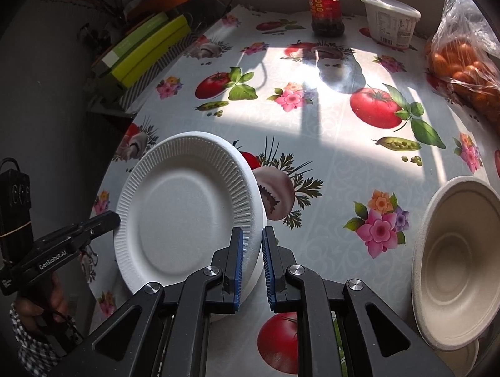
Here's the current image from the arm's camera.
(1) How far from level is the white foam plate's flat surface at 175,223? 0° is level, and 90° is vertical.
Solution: 4 degrees.
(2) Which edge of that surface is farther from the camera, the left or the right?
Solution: The left edge.
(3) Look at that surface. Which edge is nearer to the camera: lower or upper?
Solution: The lower edge.
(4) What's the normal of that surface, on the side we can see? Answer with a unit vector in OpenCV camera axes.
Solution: [-0.32, -0.30, -0.90]
